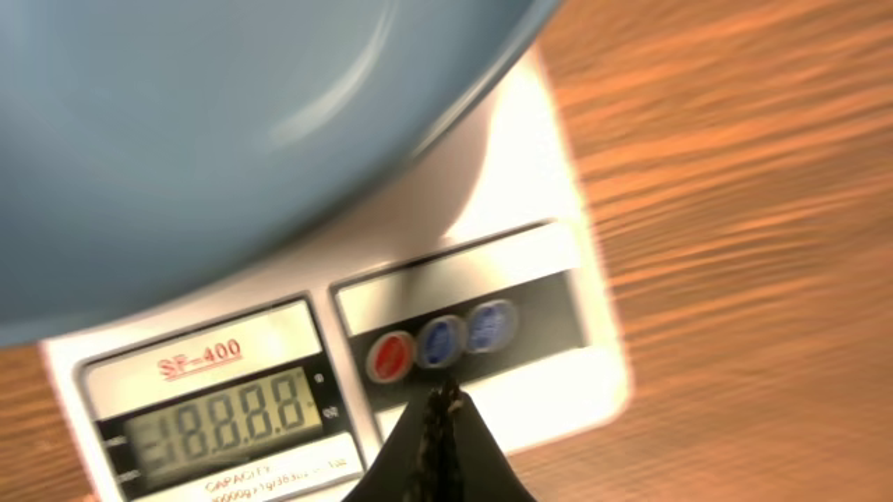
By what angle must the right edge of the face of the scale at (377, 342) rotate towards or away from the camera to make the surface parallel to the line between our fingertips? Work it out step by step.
Normal (right, down, forward): (0.05, 0.05, -1.00)
Line between the fingertips: (1.00, 0.01, 0.00)
Result: Turn it towards the camera by 3 degrees
